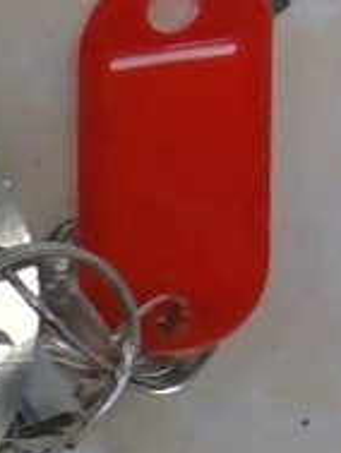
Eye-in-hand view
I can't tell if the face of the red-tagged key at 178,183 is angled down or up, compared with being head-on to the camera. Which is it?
up

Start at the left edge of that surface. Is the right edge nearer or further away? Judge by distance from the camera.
further away

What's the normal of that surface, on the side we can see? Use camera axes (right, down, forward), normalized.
(0.15, -0.24, -0.96)

